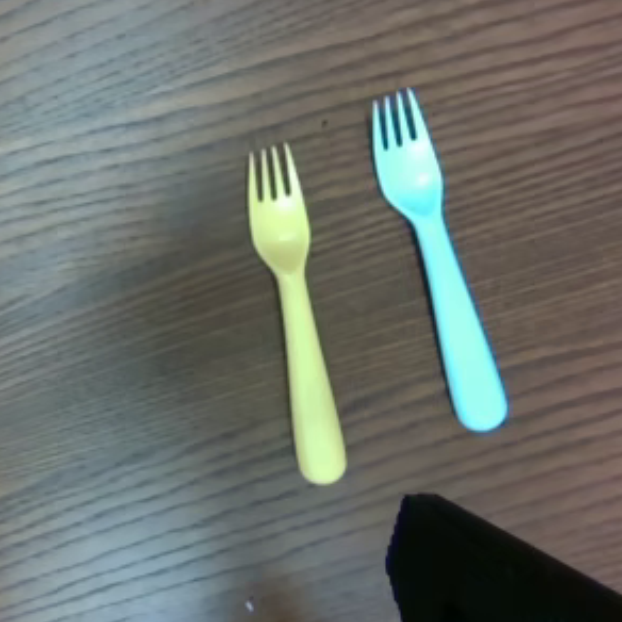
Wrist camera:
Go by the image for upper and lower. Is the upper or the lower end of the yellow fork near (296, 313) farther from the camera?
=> lower
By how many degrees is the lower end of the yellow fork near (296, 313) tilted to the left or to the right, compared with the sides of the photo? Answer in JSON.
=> {"direction": "right", "degrees": 10}
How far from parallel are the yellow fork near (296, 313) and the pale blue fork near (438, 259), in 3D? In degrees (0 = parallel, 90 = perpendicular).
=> 8 degrees
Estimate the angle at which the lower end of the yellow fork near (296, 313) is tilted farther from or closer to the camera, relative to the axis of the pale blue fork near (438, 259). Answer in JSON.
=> {"direction": "closer", "degrees": 2}
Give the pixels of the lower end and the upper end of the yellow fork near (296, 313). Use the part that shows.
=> (327, 484) and (266, 149)
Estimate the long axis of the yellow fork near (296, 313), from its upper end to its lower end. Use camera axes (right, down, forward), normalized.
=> (0.16, 0.96, 0.21)
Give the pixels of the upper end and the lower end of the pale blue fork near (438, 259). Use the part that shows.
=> (385, 97) and (492, 430)
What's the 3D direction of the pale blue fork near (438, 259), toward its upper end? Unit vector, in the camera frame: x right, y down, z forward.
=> (-0.29, -0.92, -0.25)
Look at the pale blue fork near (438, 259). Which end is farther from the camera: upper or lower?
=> lower
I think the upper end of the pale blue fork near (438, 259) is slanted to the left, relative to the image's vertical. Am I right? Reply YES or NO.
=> YES
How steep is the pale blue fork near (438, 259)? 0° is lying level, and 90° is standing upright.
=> 1 degree
